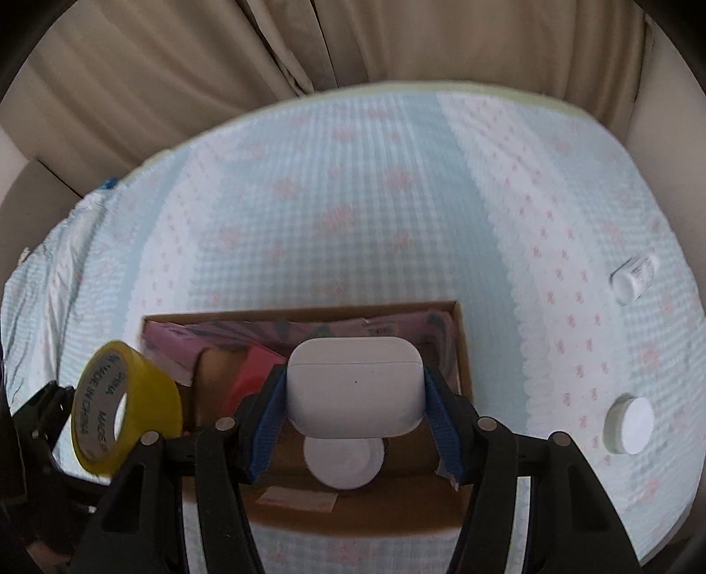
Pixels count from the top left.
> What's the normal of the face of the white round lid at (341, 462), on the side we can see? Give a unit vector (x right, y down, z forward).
[-0.17, -0.46, -0.87]
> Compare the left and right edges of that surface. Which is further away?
Left
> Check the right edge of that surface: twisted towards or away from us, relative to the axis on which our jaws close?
Towards
